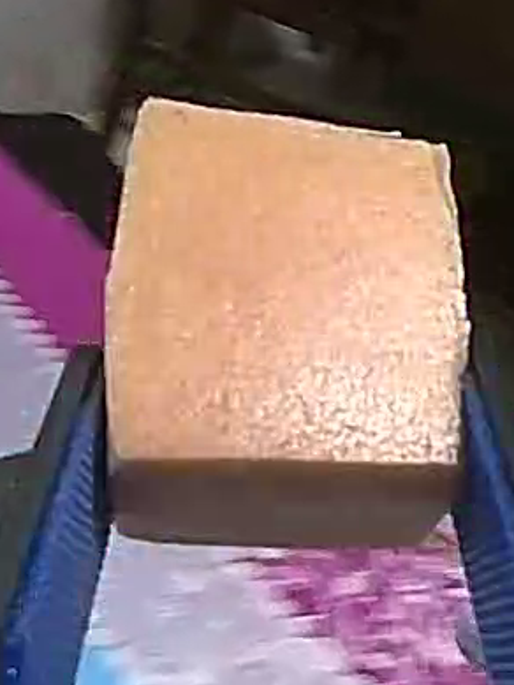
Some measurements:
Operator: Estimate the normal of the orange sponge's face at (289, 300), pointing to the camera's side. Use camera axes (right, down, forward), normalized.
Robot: [0.07, -0.45, -0.89]
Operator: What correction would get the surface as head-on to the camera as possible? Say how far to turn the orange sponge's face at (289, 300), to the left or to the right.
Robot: Turn it to the left by 6°.
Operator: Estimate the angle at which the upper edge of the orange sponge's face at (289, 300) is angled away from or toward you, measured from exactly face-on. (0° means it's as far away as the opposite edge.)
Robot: Away from me by 29°.
